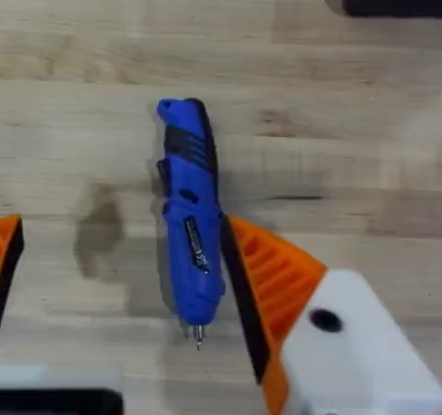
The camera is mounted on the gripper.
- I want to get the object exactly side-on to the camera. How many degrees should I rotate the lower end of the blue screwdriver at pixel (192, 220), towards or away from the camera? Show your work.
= Ends: lower (200, 348); upper (184, 96)
Axis, upper to lower (right, down, forward): x=0.06, y=1.00, z=-0.04
Result: turn it away from the camera by 1 deg
